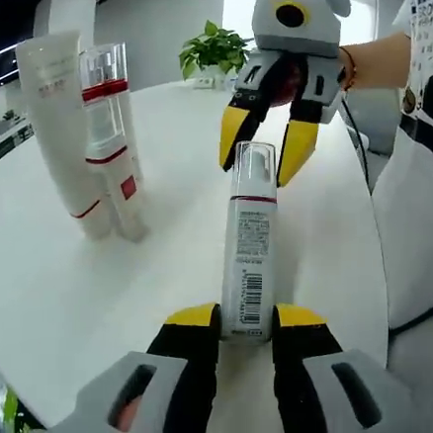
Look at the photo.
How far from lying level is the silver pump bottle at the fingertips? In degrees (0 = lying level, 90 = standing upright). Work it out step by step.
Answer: Ends: lower column 244, row 340; upper column 255, row 142
Axis, upper to lower (right, down, forward): (-0.10, 0.95, -0.29)
Up: (-0.02, -0.73, -0.68)
Result: 30°
